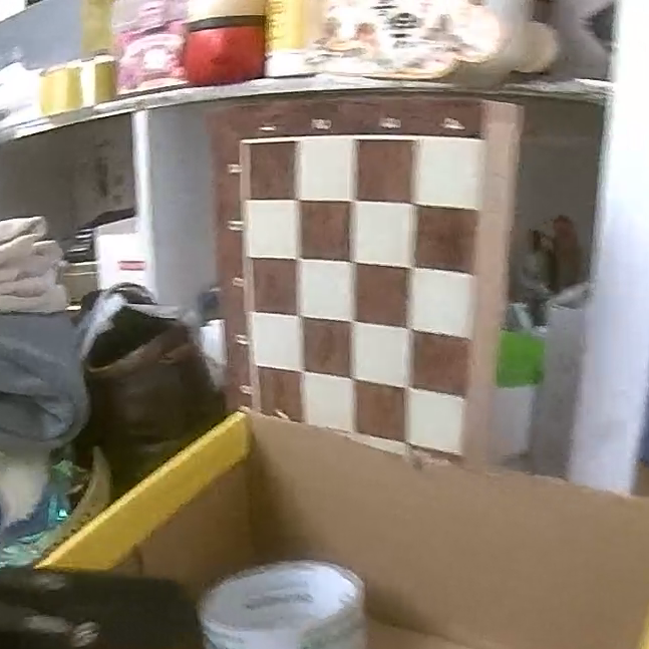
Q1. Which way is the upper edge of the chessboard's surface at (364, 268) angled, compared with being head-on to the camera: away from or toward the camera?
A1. toward the camera

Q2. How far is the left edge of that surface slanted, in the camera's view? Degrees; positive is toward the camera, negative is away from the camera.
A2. -29

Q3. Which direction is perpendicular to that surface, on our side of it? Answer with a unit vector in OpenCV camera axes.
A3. (-0.51, 0.26, -0.82)

